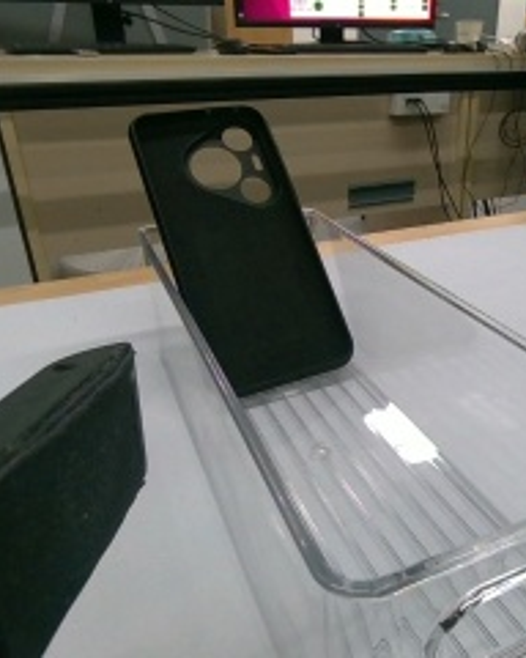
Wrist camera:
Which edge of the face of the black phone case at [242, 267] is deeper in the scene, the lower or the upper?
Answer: the upper edge
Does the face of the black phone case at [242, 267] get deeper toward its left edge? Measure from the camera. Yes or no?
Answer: no
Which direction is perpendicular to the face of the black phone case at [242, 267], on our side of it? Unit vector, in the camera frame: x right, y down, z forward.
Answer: [0.16, -0.34, -0.93]
